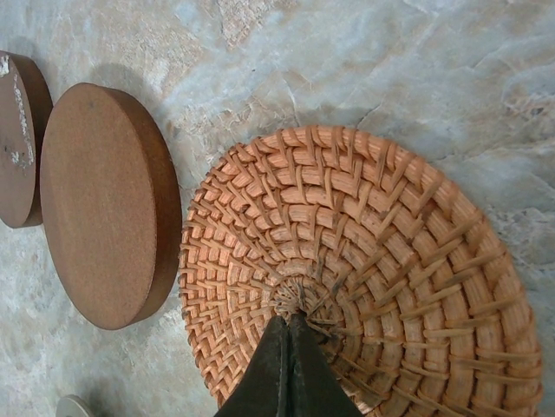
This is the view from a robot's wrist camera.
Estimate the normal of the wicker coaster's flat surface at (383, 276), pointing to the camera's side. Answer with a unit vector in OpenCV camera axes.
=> (-0.60, 0.09, -0.79)
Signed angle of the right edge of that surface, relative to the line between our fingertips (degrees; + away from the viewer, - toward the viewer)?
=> -36
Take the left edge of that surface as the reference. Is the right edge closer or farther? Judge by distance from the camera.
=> closer
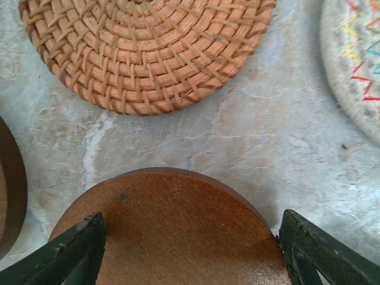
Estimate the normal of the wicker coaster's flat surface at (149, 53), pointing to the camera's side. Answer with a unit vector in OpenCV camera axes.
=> (-0.10, 0.07, -0.99)
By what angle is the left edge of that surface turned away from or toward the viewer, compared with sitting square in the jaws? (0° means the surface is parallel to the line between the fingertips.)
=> away by 5 degrees
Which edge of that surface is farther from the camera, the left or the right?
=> left
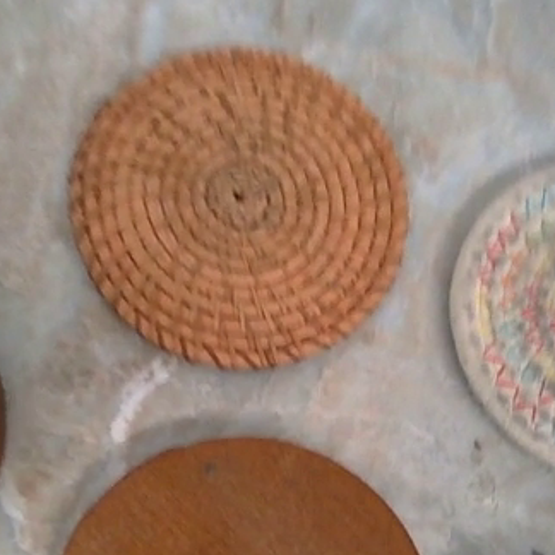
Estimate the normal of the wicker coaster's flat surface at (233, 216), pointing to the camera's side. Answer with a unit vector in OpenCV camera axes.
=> (0.15, -0.35, -0.92)
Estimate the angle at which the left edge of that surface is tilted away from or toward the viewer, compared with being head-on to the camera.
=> toward by 6 degrees
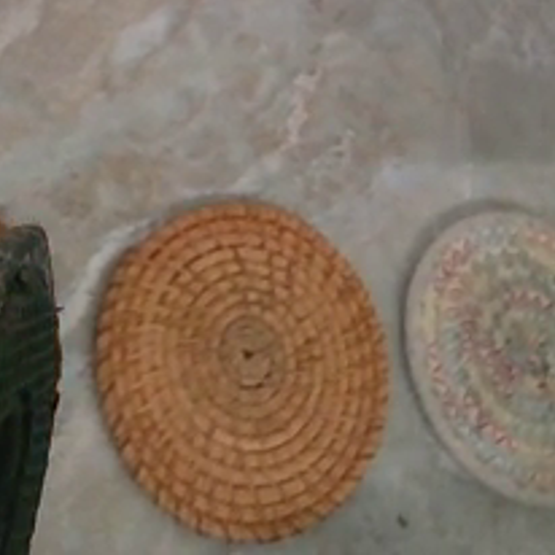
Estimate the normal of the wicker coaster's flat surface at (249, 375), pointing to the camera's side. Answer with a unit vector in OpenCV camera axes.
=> (0.45, -0.25, -0.86)
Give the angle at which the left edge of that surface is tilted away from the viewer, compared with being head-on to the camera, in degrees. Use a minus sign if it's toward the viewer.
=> -26
